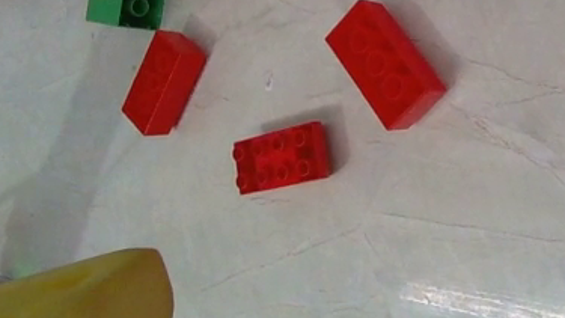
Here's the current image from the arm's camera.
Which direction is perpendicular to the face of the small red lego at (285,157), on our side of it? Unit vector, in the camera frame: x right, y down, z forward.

x=-0.69, y=0.05, z=-0.72

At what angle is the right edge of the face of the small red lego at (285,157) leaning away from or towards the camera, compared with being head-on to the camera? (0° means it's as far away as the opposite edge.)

44 deg towards the camera

